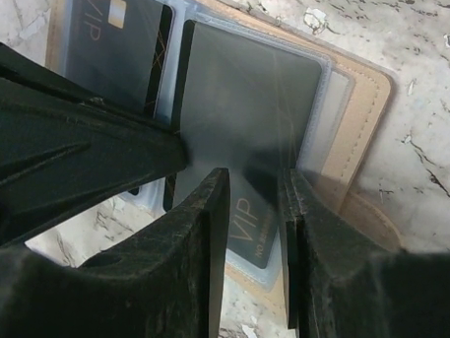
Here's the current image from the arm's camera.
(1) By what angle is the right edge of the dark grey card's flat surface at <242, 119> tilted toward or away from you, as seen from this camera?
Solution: 29 degrees toward.
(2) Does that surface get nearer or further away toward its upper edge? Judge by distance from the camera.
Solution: Nearer.
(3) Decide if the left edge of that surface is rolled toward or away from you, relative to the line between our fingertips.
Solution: Away.
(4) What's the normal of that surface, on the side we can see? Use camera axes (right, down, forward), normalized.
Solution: x=-0.52, y=0.27, z=-0.81
